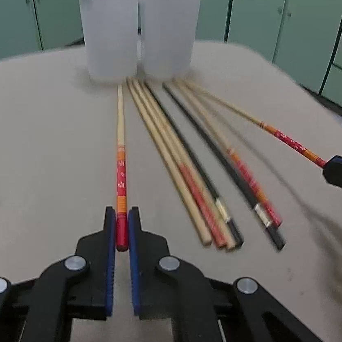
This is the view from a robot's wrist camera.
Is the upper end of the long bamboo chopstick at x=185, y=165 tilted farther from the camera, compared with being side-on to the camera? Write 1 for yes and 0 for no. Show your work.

Ends: upper x=137, y=83; lower x=229, y=250
Axis, lower to upper (right, down, forward): [-0.35, -0.71, 0.60]
Result: 1

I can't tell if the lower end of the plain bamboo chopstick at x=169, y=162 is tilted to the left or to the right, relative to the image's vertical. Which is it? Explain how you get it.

Ends: lower x=208, y=244; upper x=126, y=81
Result: To the right.

